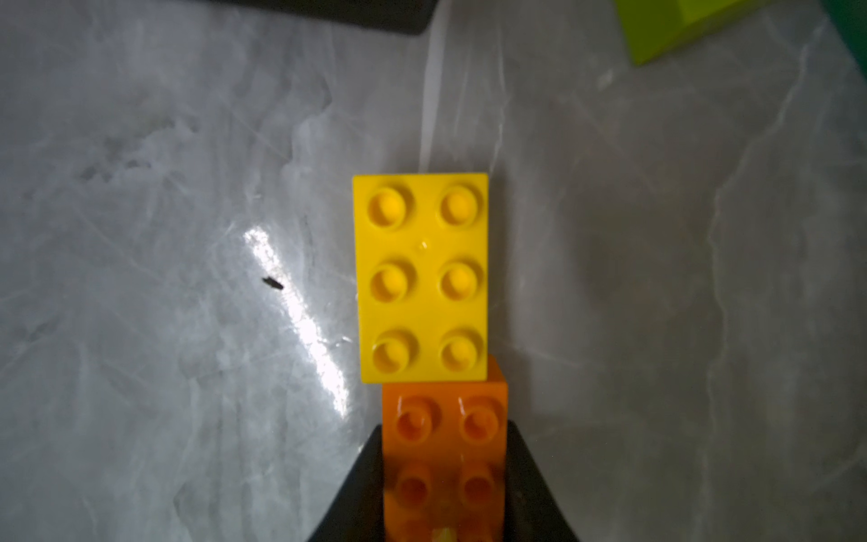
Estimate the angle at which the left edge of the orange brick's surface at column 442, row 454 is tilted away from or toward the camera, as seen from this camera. 2 deg toward the camera.
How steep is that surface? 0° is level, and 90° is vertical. 5 deg.
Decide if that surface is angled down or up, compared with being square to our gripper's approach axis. Up.
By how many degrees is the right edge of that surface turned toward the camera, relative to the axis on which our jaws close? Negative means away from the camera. 0
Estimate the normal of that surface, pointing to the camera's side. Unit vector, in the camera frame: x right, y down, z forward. x=0.01, y=0.03, z=-1.00
